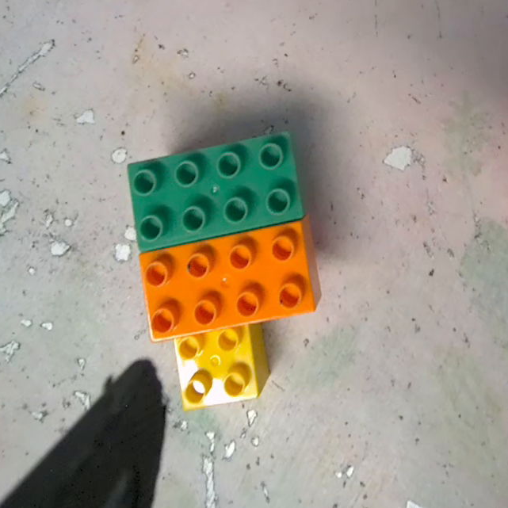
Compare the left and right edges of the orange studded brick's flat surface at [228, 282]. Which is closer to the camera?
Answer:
right
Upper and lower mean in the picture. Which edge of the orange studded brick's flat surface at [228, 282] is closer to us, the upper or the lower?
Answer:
upper
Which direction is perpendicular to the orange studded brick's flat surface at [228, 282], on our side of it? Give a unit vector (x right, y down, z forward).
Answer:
(-0.23, 0.16, -0.96)
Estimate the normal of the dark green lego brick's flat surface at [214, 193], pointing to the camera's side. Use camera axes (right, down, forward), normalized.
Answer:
(-0.20, 0.19, -0.96)
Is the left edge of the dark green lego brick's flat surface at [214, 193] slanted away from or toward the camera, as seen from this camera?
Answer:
away
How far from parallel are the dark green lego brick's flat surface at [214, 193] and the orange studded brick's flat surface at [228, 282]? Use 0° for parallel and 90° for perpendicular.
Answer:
2°
